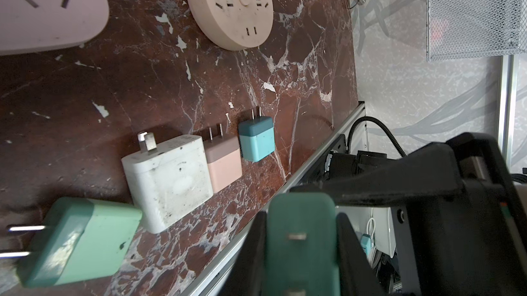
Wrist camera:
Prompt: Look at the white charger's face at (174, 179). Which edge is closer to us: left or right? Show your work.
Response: Normal (right, down, forward): [0.74, 0.11, -0.66]
Result: the left edge

